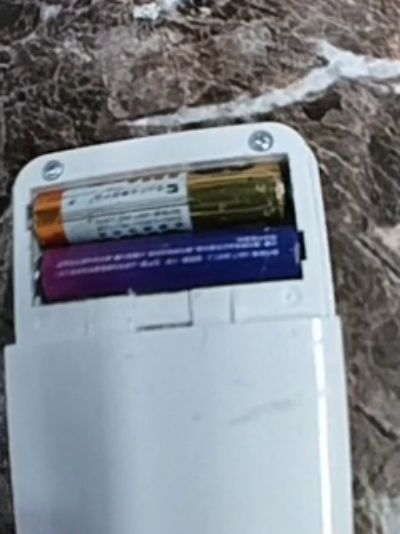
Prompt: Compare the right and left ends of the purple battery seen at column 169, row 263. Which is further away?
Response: Left

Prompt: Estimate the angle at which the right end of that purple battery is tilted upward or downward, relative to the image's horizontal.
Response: 6° up

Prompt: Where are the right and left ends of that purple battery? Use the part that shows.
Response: column 299, row 252 and column 40, row 278

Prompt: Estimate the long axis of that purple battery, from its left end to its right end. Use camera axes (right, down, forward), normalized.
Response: (0.99, -0.09, -0.14)

